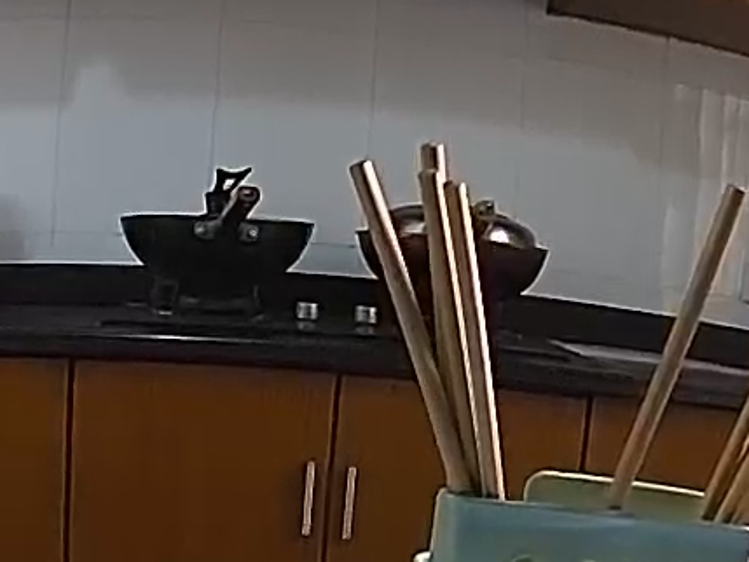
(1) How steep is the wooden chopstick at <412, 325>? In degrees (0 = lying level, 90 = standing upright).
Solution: 65 deg.
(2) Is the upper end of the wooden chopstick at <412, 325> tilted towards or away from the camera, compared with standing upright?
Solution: Towards.
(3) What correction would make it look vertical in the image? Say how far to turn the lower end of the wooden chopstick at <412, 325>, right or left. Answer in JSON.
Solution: {"turn": "left", "degrees": 18}
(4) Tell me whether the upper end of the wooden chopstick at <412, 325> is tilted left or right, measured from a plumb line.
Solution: Left.
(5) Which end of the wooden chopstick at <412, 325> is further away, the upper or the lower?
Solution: The lower end.
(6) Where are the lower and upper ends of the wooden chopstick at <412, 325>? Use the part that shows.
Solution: <462, 491> and <358, 160>
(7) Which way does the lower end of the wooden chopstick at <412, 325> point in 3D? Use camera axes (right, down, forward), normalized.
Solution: (0.30, 0.94, 0.17)
